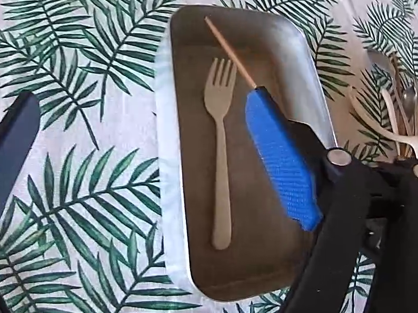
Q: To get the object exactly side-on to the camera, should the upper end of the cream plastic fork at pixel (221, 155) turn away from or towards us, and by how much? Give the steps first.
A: Ends: upper (215, 59); lower (222, 250)
Axis, lower to upper (right, down, forward): [-0.03, -0.96, 0.26]
Result: turn it 17° towards us
